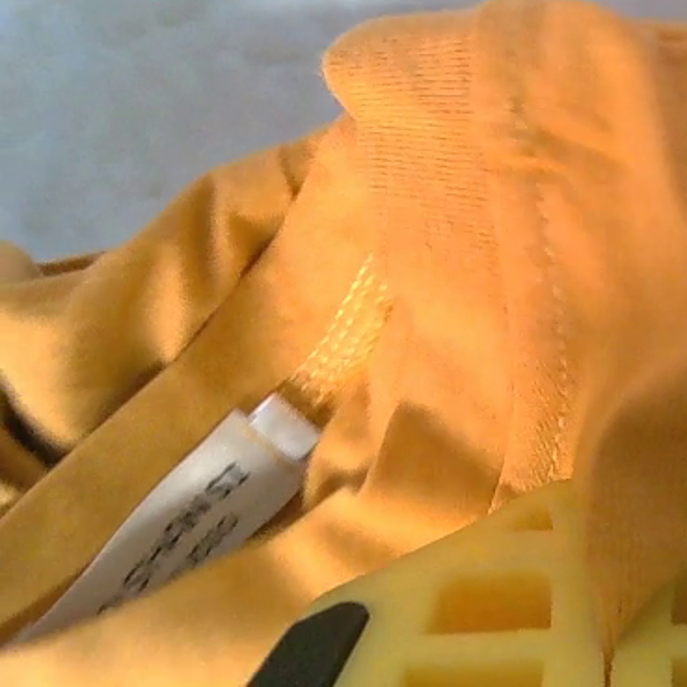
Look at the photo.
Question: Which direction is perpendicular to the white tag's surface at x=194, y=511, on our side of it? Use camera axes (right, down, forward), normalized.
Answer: x=0.11, y=0.25, z=-0.96

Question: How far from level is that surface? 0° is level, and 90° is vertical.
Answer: 56°

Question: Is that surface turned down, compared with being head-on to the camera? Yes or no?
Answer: yes

